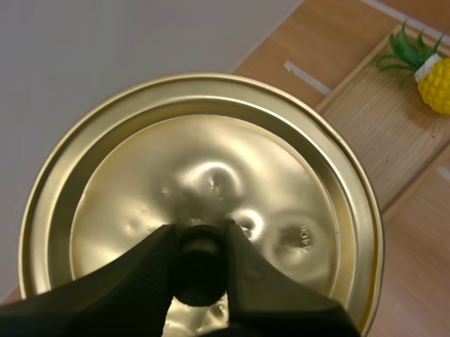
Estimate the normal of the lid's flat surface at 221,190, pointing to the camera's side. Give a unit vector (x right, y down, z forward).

x=-0.04, y=-0.03, z=-1.00

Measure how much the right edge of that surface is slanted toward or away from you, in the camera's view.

toward me by 3°

